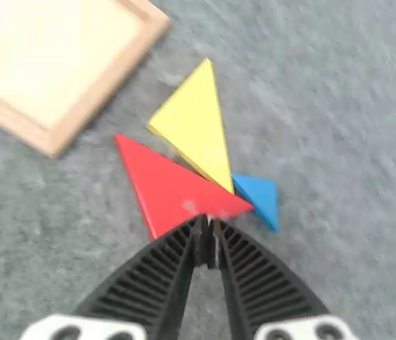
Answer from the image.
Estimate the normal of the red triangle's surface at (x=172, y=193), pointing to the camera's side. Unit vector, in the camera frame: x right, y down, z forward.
(0.32, -0.26, -0.91)
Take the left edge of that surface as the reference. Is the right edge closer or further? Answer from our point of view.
further
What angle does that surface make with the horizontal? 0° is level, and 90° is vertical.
0°
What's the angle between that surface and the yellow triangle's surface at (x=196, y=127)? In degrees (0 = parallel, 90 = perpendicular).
1°
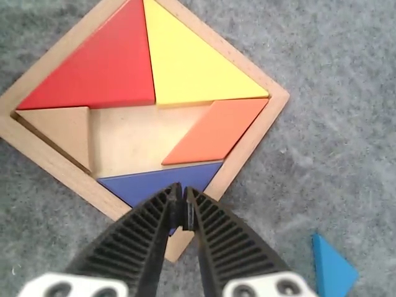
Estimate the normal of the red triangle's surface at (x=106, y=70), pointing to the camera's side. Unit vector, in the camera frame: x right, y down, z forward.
(0.20, -0.17, -0.97)
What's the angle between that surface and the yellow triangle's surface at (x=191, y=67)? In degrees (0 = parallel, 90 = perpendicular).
0°
